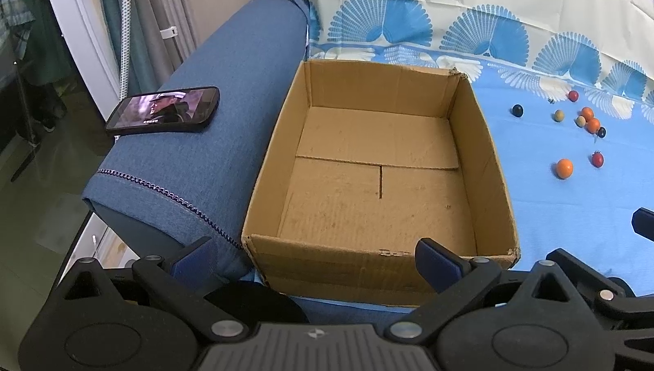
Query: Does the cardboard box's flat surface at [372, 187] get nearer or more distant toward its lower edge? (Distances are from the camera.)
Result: nearer
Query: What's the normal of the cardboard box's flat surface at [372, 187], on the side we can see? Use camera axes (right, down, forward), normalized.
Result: [-0.03, -0.61, -0.80]
